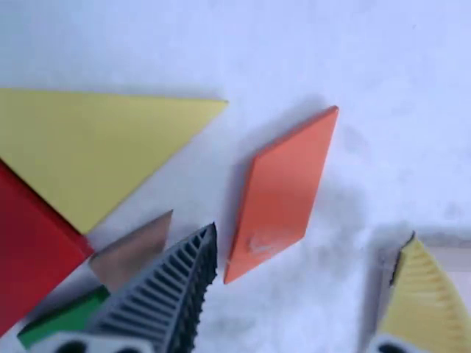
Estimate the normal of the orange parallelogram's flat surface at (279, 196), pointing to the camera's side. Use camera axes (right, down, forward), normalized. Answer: x=0.29, y=0.29, z=-0.91
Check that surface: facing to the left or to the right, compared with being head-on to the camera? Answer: Right
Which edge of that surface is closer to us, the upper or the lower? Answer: Upper
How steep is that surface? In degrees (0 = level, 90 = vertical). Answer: 16°
